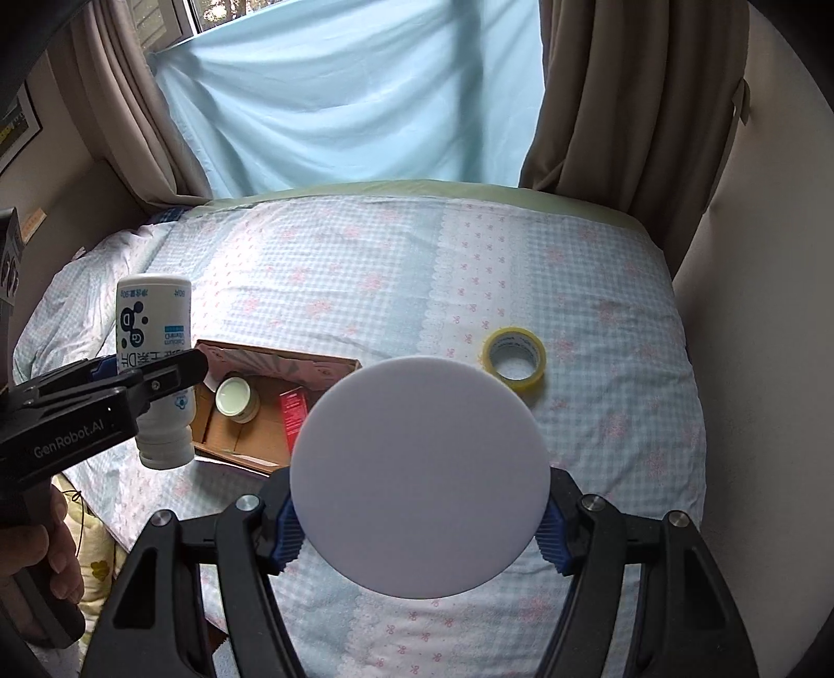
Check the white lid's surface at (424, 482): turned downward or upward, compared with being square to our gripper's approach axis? Up
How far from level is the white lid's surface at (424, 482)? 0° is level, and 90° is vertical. 17°
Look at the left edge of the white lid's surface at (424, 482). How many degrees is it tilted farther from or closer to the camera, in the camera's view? 0°
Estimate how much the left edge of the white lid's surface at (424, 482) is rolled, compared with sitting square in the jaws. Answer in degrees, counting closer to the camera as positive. -1
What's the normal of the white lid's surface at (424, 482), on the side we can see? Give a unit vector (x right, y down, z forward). [-0.03, -0.24, -0.97]
